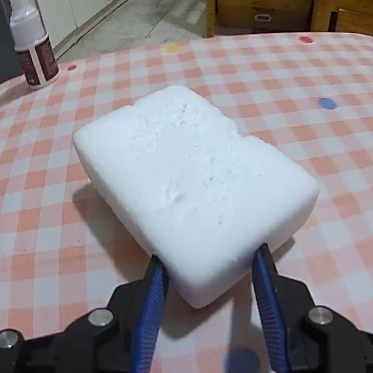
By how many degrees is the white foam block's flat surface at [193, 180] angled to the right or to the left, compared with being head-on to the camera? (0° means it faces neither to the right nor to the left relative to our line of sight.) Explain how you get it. Normal (right, down, forward): (-0.05, -0.60, -0.80)
Result: 2 deg to the left
